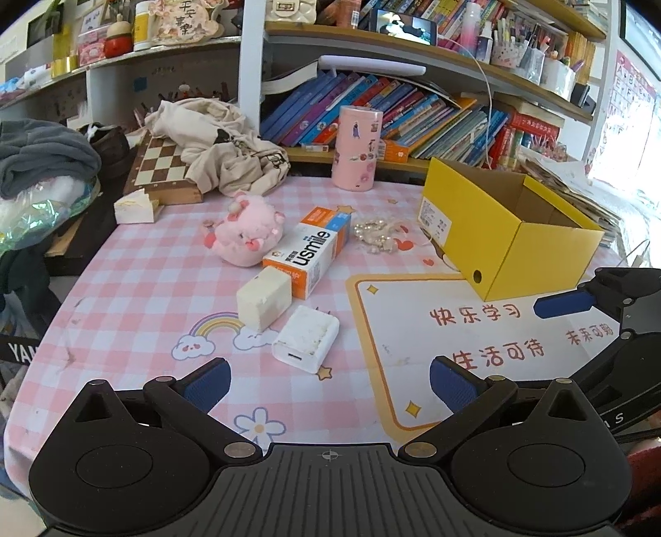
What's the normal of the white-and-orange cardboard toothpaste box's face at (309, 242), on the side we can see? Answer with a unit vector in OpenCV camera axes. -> x=0.10, y=-0.80, z=-0.60
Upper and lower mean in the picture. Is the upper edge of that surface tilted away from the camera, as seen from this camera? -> Yes
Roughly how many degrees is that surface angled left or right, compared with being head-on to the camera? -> Right by 6°
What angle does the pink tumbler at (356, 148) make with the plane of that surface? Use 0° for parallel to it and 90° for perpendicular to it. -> 88°
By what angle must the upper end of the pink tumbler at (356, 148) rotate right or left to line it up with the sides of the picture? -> Turn it left by 6°
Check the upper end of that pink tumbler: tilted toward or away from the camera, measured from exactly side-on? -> Toward the camera
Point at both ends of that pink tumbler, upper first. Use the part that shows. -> (361, 106) and (352, 190)
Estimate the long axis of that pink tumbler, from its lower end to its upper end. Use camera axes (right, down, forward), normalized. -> x=0.07, y=-0.81, z=-0.58
